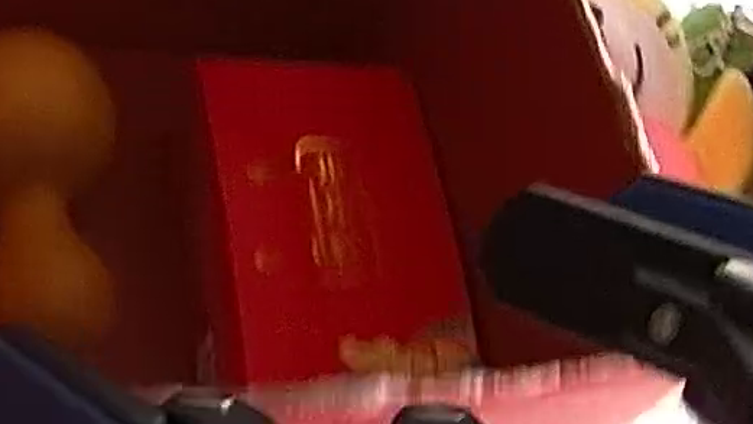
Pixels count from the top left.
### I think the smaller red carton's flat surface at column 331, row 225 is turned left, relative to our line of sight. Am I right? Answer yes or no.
No.

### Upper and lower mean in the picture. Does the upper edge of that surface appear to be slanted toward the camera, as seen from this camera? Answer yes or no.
No.

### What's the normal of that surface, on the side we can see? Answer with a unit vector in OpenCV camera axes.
x=0.44, y=-0.52, z=-0.74

